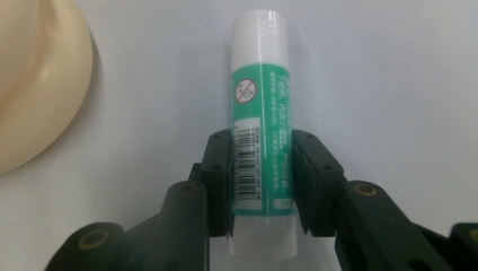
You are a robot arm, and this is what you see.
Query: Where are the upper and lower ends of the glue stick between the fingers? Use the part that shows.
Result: (259, 10) and (265, 260)
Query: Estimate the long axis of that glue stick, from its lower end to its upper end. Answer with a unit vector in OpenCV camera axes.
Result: (0.01, -0.97, 0.26)
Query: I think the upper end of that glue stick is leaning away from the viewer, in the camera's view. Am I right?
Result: yes
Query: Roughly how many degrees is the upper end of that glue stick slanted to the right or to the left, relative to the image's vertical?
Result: 1° to the left
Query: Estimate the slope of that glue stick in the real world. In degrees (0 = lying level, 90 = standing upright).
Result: 2°
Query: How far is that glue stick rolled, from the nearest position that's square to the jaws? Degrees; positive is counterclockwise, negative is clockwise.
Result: 0
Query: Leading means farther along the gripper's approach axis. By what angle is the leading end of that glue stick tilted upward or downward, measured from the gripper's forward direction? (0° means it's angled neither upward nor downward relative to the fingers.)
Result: 57° upward
